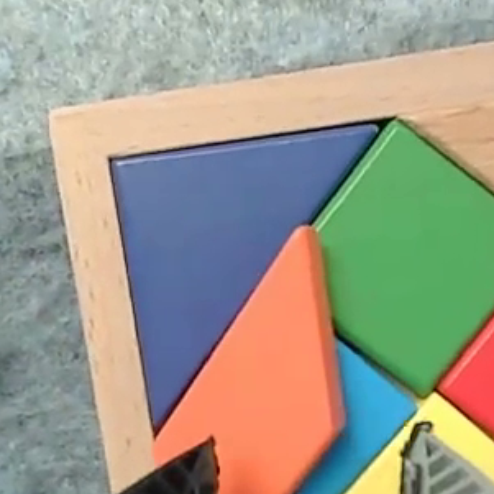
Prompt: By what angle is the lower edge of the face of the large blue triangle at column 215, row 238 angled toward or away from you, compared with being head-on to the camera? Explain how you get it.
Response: Normal (right, down, forward): (-0.04, -0.05, -1.00)
Result: toward by 3 deg

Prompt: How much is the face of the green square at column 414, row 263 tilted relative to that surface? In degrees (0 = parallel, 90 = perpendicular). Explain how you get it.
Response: Normal (right, down, forward): (-0.05, -0.04, -1.00)
Other normal: (-0.04, -0.05, -1.00)
Result: 0 deg

